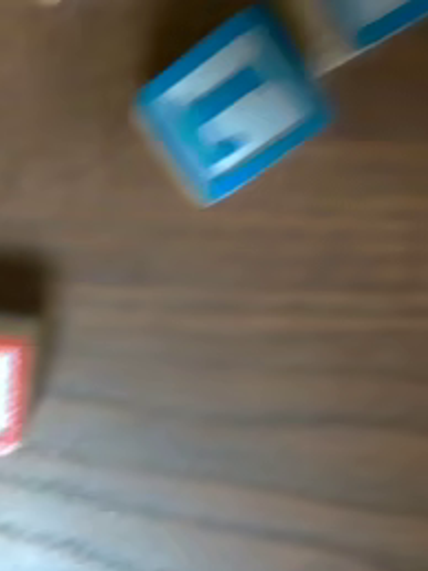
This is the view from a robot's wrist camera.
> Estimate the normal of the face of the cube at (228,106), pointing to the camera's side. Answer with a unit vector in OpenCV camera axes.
x=0.11, y=0.14, z=-0.98
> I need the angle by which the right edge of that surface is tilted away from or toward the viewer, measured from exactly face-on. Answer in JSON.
{"direction": "away", "degrees": 7}
